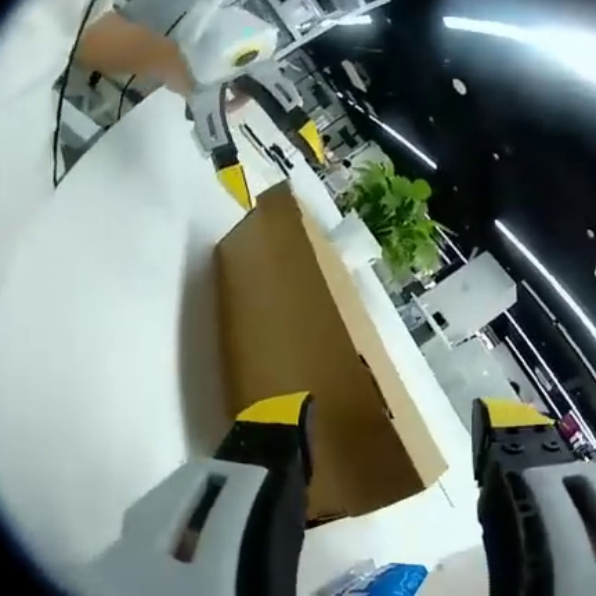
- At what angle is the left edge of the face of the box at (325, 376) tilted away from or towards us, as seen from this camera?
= away by 36 degrees
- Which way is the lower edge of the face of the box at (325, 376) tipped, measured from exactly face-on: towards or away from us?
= towards
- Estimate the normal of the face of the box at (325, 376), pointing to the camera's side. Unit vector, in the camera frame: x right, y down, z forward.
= (-0.63, -0.40, -0.67)
